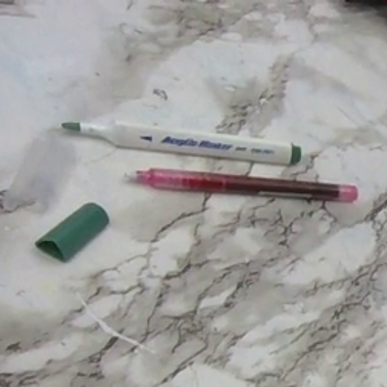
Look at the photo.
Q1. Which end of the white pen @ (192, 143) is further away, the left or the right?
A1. the right end

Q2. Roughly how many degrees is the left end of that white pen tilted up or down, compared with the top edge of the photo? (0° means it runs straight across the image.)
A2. up by 7°

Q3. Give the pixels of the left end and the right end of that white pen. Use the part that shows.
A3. (62, 126) and (301, 156)

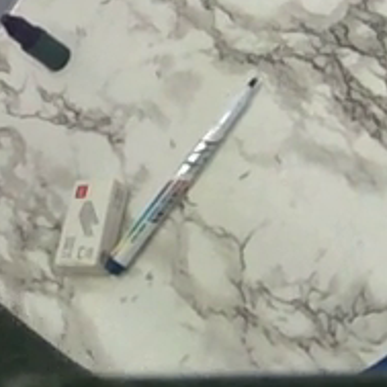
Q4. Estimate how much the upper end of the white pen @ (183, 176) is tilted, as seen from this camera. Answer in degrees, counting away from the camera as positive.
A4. 7

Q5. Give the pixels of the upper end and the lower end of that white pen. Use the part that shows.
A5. (260, 78) and (109, 271)

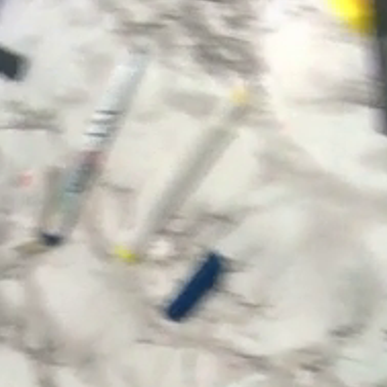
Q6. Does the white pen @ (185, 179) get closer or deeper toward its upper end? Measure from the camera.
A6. closer

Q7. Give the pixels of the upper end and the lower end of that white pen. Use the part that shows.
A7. (250, 91) and (124, 261)

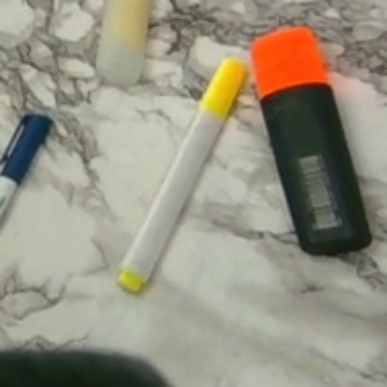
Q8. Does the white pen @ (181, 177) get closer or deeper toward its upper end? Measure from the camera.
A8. deeper

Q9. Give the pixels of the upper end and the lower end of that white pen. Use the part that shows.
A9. (236, 59) and (126, 291)

